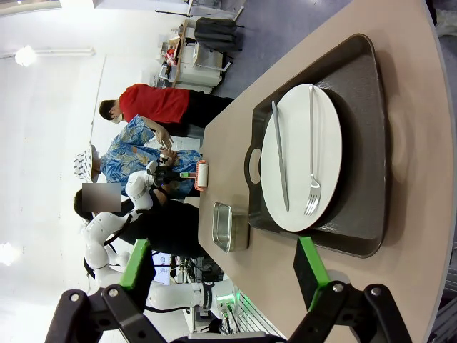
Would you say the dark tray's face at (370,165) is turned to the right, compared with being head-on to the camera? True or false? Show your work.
Normal (right, down, forward): [-0.92, -0.07, -0.39]
Result: false
